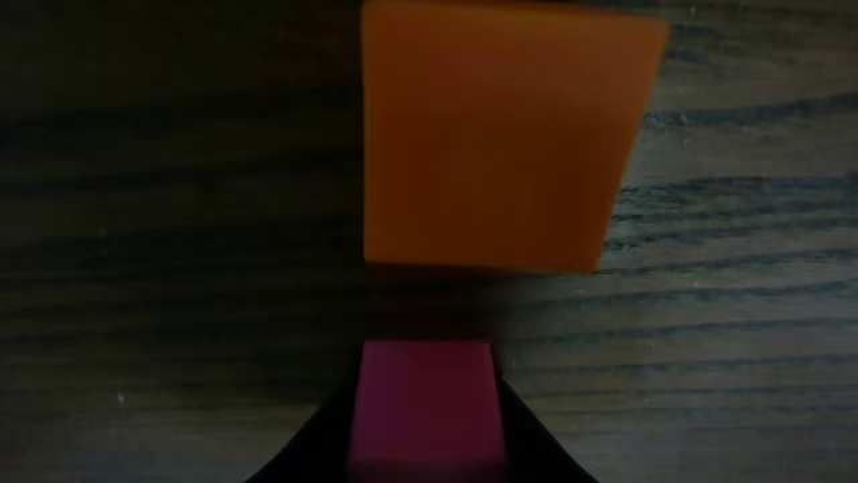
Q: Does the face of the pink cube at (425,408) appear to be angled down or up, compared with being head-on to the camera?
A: Up
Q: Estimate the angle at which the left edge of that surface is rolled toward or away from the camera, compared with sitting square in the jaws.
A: 2° toward the camera
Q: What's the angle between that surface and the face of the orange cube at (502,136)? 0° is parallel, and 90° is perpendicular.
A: 88°
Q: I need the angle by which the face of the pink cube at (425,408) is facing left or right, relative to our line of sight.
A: 4° right
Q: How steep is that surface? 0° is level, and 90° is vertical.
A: 88°
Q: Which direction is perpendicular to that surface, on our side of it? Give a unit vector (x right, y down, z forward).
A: [0.06, -0.84, -0.54]
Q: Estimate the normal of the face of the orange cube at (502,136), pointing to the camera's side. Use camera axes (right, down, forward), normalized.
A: [-0.01, 0.52, -0.86]
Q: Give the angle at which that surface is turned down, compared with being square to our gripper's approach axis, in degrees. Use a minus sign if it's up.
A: 5
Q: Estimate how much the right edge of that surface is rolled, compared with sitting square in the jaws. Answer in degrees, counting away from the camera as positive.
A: 0
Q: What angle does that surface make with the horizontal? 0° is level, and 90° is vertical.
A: 2°
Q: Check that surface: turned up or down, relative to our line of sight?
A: Down
